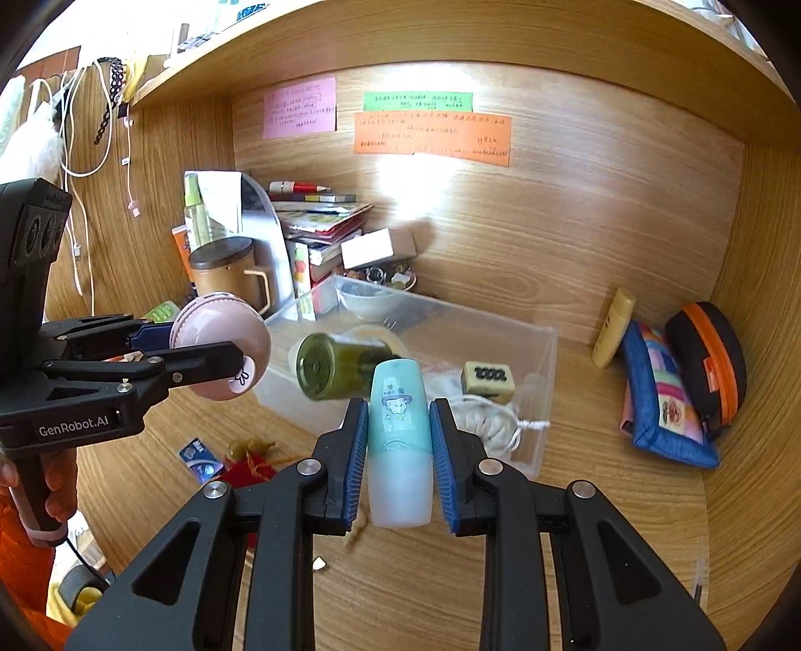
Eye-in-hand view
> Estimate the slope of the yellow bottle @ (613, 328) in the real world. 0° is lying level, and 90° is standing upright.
89 degrees.
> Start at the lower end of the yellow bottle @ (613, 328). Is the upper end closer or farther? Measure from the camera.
Closer.
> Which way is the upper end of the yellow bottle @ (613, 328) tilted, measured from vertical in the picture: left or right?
Right.
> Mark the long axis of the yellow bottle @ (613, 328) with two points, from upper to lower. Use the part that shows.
(628, 289) and (597, 366)
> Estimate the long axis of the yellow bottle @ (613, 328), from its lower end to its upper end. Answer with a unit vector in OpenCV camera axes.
[0.02, -0.84, -0.55]
